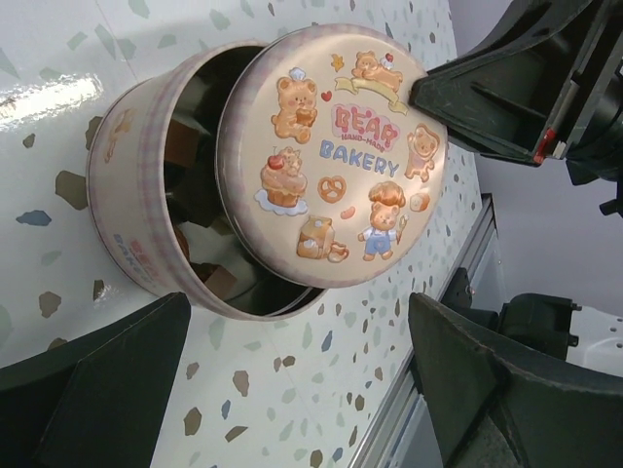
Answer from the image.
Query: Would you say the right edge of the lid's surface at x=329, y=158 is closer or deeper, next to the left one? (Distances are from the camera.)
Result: deeper
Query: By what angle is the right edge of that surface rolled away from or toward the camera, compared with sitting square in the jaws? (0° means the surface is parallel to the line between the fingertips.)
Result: away by 26 degrees
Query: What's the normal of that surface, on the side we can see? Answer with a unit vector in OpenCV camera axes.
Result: x=0.43, y=0.15, z=-0.89
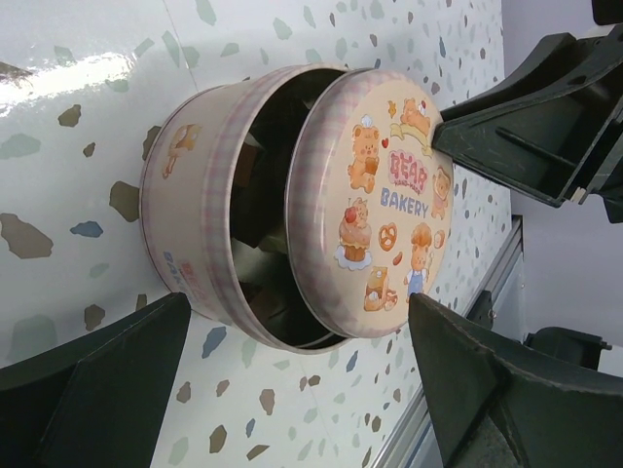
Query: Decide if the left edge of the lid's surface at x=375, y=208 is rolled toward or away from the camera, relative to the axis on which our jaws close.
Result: toward
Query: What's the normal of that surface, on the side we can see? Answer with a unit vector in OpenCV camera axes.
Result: x=0.71, y=0.09, z=-0.69
